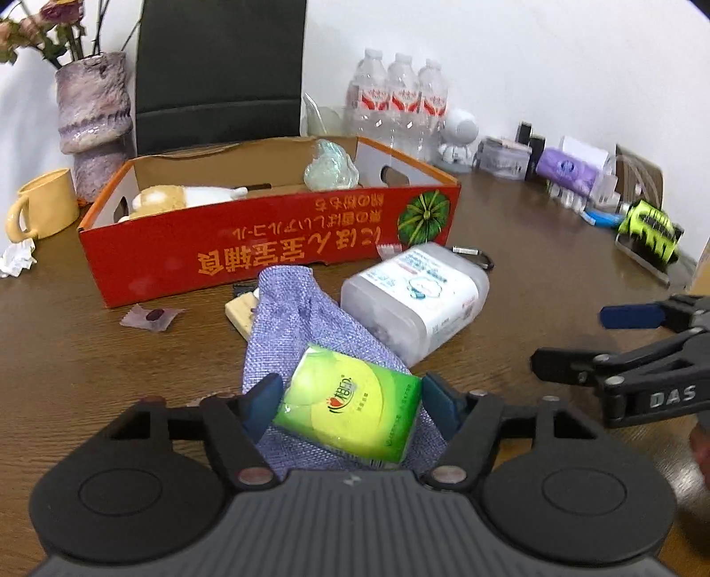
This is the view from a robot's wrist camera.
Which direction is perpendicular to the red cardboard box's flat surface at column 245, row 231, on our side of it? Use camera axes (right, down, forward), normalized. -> (0.41, 0.61, -0.68)
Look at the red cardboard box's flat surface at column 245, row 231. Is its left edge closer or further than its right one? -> closer
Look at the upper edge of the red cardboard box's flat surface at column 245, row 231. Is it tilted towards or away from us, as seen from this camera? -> towards us
